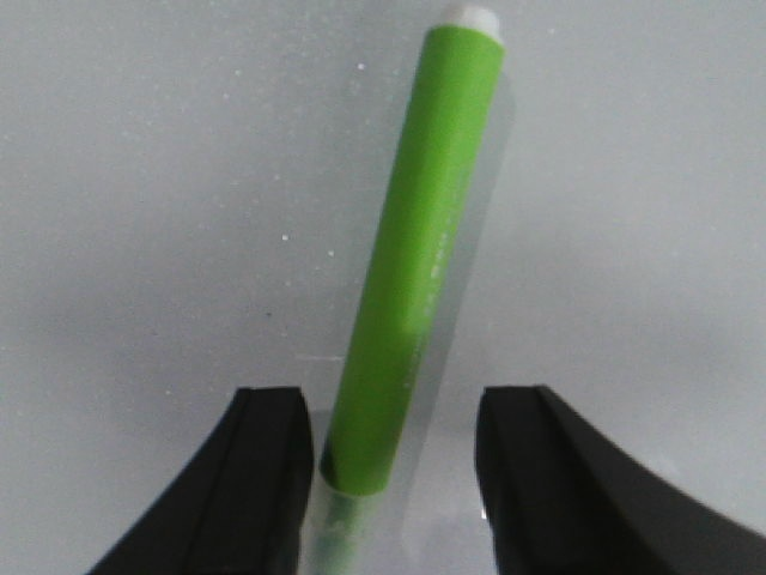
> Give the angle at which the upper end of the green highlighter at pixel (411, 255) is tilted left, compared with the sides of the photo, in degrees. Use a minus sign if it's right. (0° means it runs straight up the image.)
-14
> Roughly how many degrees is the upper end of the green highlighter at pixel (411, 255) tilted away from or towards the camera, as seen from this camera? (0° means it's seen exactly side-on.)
Towards by 5°
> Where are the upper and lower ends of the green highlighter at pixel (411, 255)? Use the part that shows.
(473, 6) and (352, 495)
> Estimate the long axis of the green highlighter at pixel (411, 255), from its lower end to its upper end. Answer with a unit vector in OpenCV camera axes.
[0.23, -0.96, -0.13]
